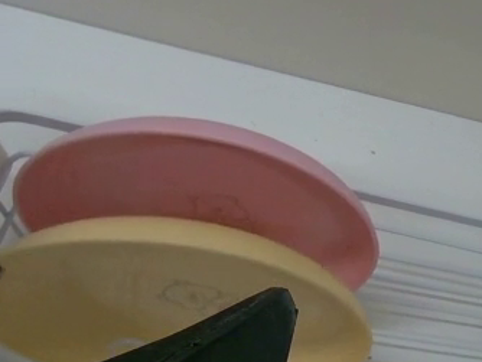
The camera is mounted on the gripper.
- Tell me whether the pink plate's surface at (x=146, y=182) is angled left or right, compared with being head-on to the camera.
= Left.
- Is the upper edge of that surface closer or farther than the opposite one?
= Closer.
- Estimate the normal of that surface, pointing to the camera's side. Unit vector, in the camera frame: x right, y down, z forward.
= [-0.10, 0.81, -0.58]
